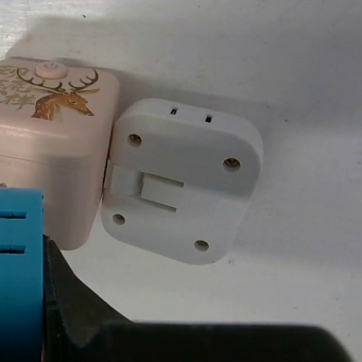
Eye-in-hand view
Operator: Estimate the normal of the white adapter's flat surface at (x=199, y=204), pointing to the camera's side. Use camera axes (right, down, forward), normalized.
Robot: [-0.15, 0.51, -0.85]
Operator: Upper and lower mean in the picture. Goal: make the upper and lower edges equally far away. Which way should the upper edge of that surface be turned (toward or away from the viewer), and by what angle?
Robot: Turn it away from the viewer by 34 degrees
